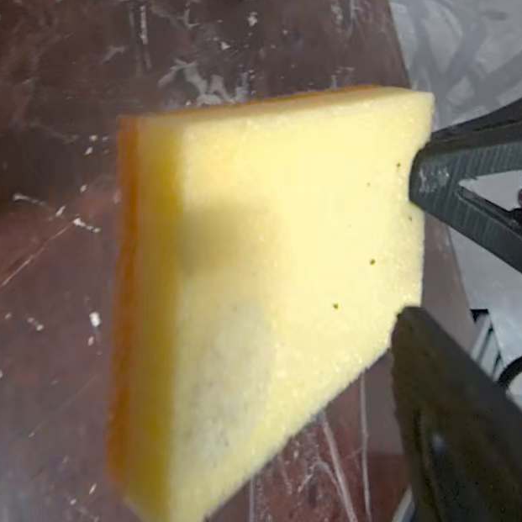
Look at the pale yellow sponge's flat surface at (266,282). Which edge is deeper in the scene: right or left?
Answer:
right
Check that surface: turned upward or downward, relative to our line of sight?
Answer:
down
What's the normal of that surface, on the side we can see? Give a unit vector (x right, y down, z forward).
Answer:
(0.79, 0.25, -0.55)
